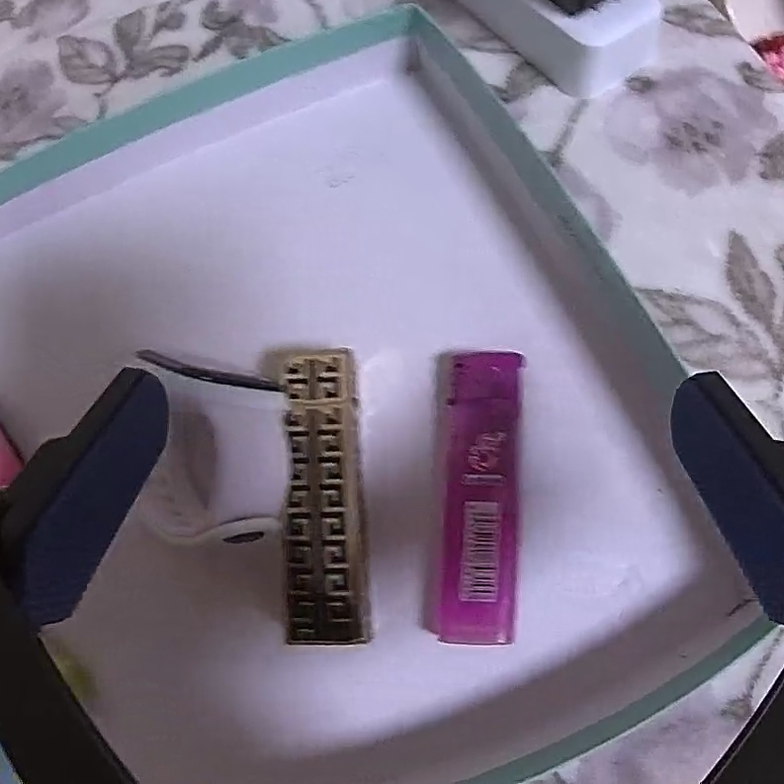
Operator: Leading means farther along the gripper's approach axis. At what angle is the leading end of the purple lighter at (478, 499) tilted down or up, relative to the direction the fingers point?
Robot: 40 deg up.
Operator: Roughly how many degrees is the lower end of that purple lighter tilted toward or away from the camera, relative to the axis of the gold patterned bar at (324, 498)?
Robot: 2 deg toward.
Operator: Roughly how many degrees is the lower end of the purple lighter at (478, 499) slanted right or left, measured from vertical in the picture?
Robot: 1 deg left.
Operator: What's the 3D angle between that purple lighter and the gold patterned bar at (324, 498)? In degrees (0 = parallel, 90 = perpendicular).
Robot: 7 deg.
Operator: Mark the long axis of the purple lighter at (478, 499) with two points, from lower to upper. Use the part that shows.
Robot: (474, 646) and (478, 351)
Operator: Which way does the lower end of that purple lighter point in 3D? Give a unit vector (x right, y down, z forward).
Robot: x=-0.06, y=0.95, z=-0.29
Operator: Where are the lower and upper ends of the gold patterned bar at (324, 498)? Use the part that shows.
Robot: (334, 646) and (319, 348)
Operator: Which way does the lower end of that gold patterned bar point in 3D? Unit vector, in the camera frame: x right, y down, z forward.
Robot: x=0.07, y=0.96, z=-0.28
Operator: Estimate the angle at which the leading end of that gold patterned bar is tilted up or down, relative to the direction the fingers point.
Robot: 40 deg up.
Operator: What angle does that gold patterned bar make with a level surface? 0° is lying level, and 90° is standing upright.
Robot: 0 deg.
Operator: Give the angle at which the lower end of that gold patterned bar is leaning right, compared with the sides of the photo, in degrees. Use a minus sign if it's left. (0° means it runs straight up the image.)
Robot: 3
